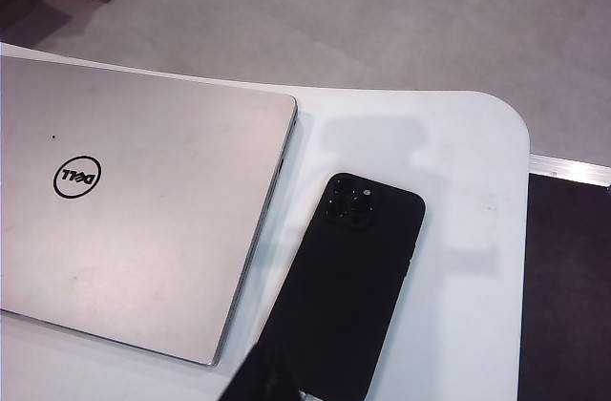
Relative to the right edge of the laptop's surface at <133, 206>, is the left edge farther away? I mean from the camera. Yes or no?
Yes
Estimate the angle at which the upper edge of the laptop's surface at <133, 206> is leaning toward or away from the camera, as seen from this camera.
27 degrees away from the camera
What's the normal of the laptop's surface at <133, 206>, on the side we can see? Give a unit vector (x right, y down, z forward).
(-0.10, -0.43, -0.90)
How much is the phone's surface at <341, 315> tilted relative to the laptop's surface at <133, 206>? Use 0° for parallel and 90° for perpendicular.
1 degree
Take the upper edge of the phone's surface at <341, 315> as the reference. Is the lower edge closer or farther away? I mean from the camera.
Closer
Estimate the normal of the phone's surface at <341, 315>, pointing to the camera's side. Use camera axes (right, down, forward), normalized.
(-0.11, -0.42, -0.90)
